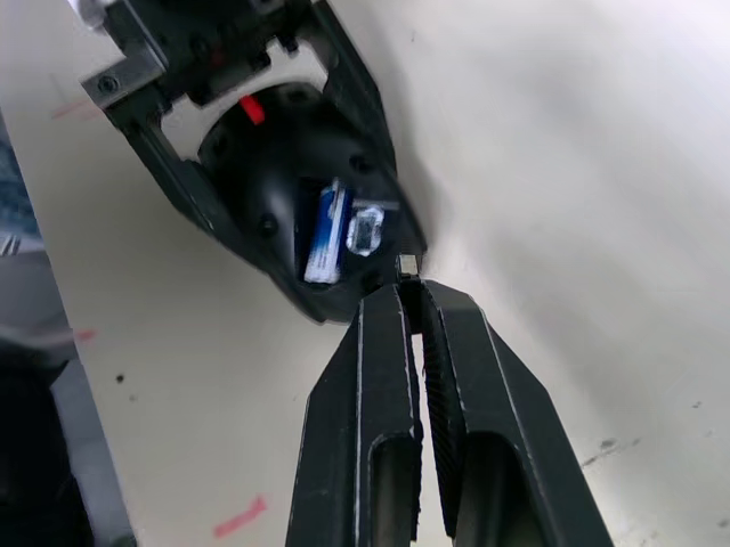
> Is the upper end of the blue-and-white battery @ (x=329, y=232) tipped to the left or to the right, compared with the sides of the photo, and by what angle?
Right by 11 deg
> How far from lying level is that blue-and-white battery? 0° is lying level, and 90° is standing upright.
12 deg
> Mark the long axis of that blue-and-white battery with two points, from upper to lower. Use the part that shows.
(x=339, y=180) and (x=319, y=284)
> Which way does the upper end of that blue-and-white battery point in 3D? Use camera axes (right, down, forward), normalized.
x=0.18, y=-0.98, z=0.05
